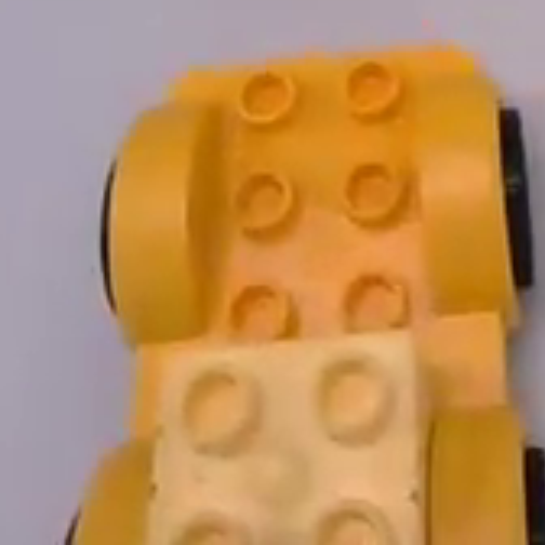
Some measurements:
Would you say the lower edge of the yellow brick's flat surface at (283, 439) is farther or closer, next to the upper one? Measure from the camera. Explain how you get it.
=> Normal (right, down, forward): (-0.25, -0.31, -0.92)
Result: closer
